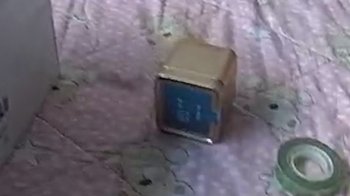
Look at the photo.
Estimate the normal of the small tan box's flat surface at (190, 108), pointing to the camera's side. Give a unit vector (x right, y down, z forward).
(-0.28, 0.51, -0.81)
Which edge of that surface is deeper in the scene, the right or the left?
left
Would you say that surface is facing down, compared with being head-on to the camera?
yes
